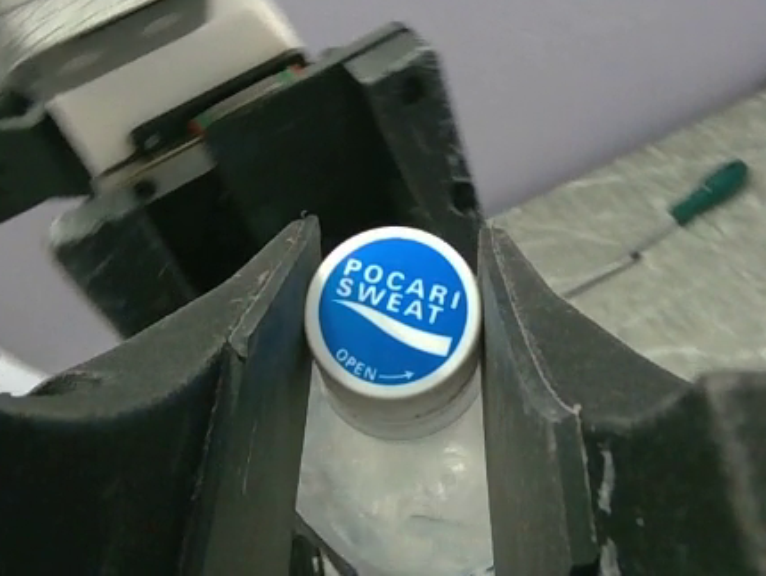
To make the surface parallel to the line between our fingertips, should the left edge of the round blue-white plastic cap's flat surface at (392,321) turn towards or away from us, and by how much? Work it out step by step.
Normal (right, down, forward): [-0.10, -0.28, -0.95]
Line between the fingertips: [1.00, 0.01, -0.06]
Result: Turn it 2 degrees towards us.
